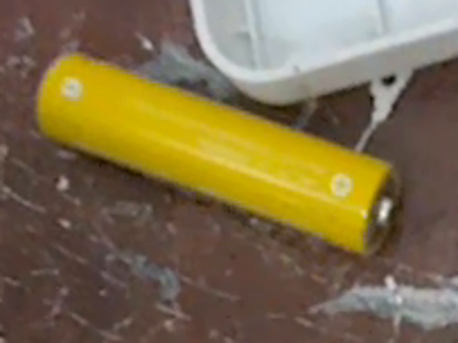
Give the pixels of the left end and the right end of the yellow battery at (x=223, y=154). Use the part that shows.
(x=41, y=85) and (x=397, y=220)
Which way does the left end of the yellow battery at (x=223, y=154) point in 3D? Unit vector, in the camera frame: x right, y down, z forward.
(-0.87, -0.30, 0.40)
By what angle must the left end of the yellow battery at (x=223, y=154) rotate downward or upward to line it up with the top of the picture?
Turn it down by 21°
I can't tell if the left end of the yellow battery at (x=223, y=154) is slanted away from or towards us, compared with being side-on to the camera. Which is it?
Away
